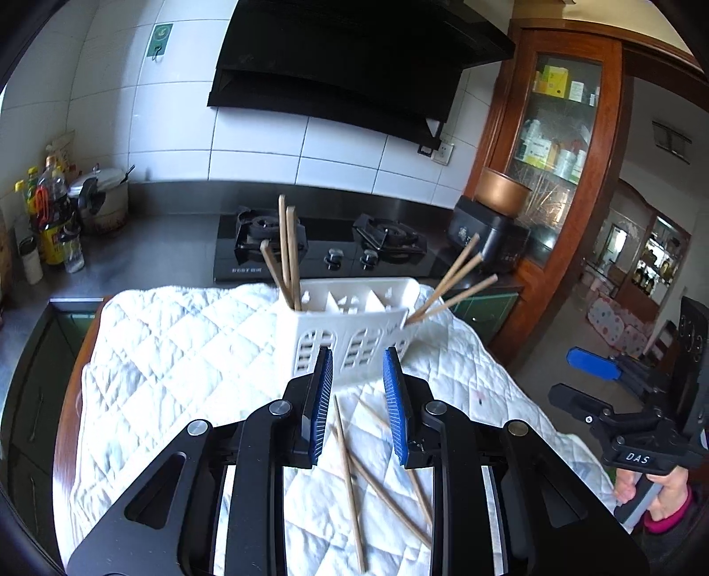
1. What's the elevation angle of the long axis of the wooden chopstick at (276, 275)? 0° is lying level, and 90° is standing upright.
61 deg.
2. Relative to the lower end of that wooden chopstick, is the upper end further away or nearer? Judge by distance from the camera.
Nearer.
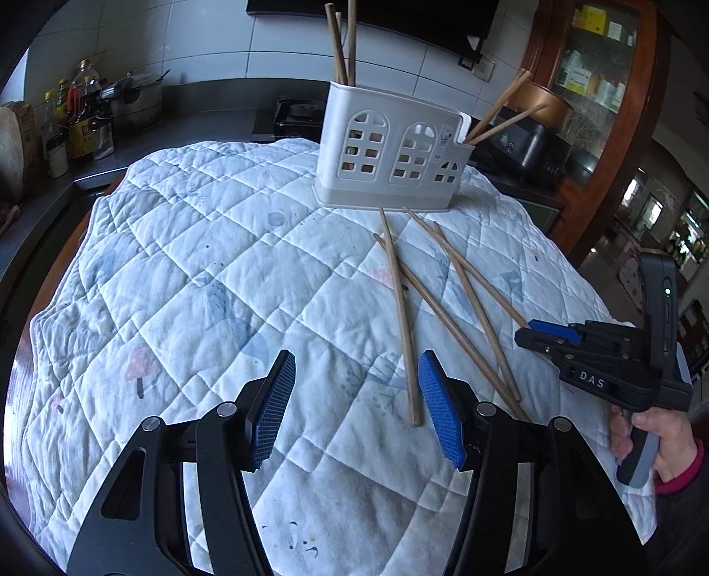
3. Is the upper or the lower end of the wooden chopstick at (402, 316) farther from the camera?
Upper.
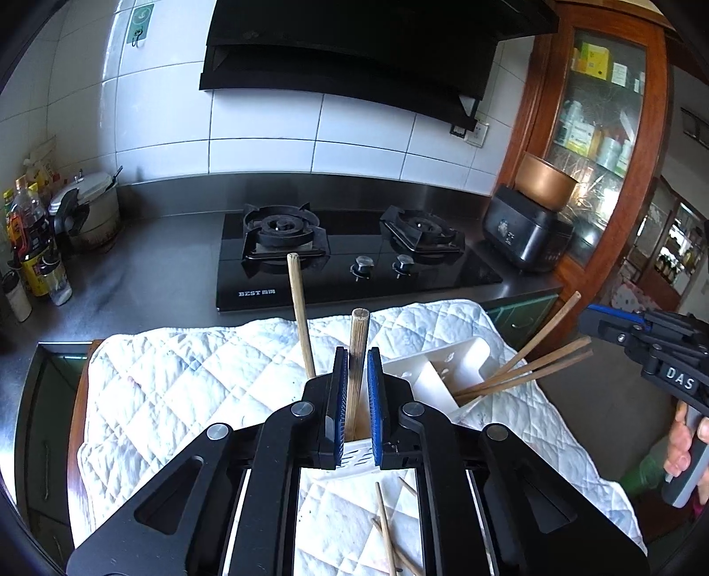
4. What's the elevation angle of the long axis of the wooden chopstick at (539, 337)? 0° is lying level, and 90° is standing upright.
74 deg.
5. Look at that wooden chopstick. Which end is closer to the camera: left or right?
Right.
